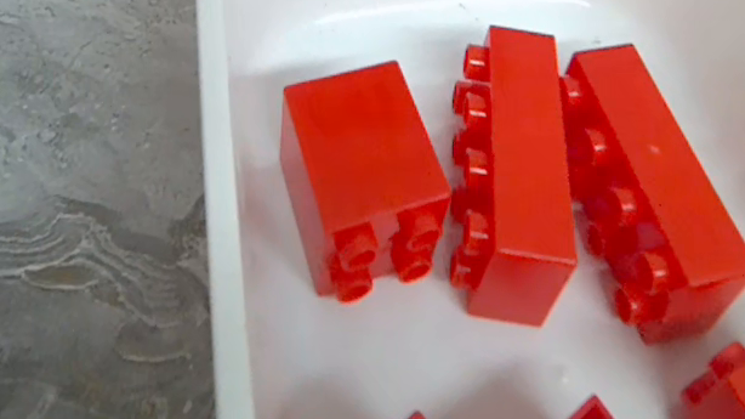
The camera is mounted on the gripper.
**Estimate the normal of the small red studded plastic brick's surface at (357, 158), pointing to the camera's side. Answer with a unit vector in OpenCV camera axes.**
x=0.11, y=-0.46, z=-0.88

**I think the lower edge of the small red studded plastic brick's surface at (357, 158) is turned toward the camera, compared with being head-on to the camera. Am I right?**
Yes

